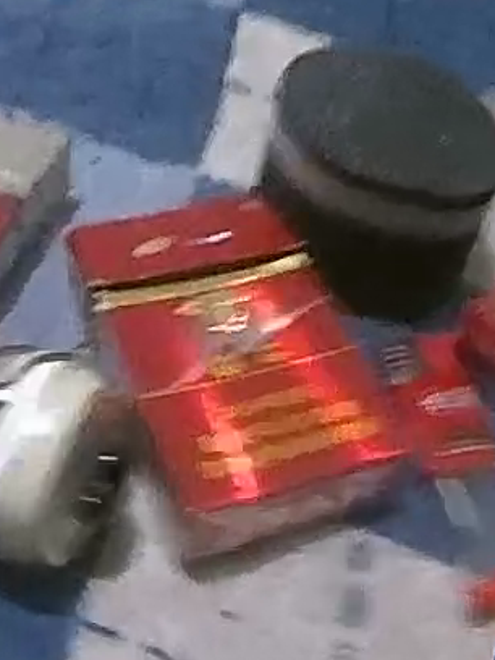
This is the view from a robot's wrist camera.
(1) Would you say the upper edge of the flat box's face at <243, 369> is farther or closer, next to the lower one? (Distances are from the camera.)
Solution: Farther.
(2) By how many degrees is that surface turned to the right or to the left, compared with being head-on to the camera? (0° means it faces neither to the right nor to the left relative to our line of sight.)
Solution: 11° to the right.
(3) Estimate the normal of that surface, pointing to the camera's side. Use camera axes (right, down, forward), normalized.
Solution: x=0.15, y=-0.63, z=-0.76
